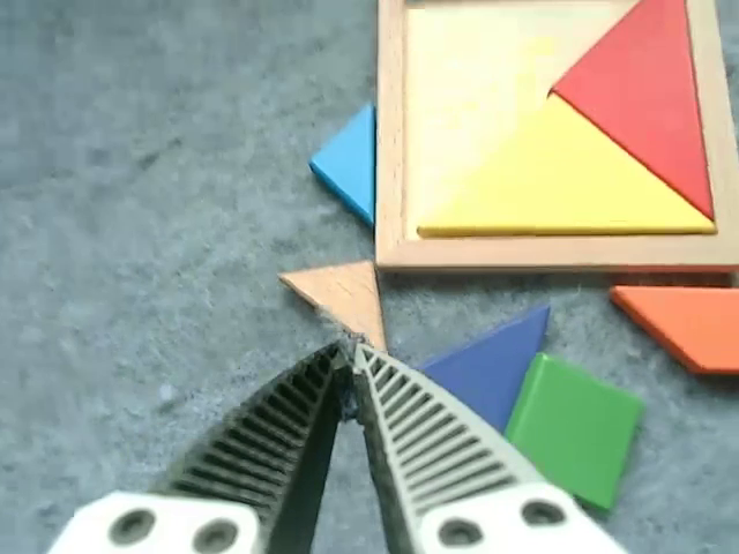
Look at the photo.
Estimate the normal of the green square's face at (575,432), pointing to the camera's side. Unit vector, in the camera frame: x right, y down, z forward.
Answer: x=0.10, y=-0.16, z=-0.98
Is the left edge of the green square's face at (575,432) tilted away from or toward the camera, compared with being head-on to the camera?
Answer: toward the camera
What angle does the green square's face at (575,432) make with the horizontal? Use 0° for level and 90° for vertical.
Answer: 14°
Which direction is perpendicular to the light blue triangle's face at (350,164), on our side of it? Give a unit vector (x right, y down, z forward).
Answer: x=-0.11, y=-0.22, z=-0.97
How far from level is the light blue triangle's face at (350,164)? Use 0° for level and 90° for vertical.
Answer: 1°
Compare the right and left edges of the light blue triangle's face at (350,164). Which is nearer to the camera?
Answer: the right edge
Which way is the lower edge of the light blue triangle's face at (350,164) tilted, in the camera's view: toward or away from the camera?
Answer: toward the camera
